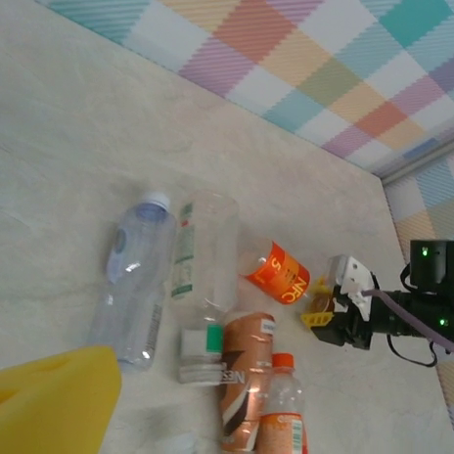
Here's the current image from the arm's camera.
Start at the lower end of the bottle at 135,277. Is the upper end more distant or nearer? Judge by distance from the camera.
More distant.

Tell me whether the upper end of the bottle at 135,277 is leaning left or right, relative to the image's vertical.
Right.

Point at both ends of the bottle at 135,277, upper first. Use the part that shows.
151,191 and 118,370

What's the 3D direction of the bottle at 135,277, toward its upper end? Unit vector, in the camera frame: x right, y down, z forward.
x=0.03, y=-0.82, z=0.57

